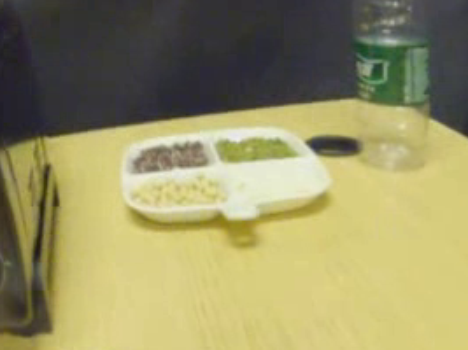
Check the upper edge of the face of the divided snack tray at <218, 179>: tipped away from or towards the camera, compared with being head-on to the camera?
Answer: away from the camera
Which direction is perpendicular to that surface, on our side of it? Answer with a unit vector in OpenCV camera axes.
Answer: (-0.08, -0.90, -0.43)
